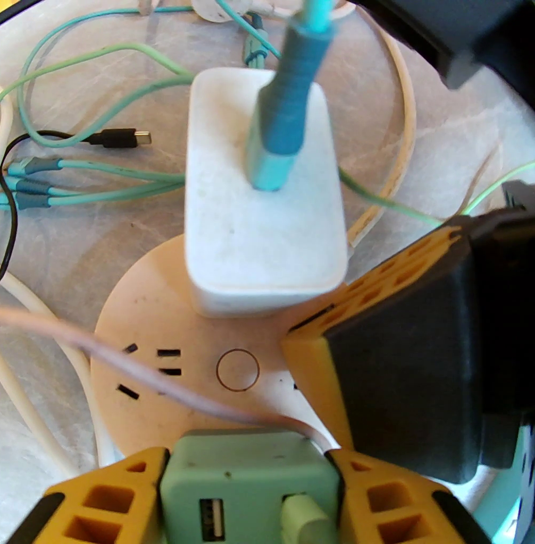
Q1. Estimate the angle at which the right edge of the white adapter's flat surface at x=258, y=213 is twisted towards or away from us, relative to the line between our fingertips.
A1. Away by 4 degrees

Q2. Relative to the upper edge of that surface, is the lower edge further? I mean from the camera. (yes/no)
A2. No

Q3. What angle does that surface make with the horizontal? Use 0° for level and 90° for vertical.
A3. 2 degrees

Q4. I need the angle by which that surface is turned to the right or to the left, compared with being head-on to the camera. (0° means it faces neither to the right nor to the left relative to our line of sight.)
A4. Right by 10 degrees

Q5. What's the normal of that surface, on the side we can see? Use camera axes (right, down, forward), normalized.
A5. x=0.19, y=-0.19, z=-0.96

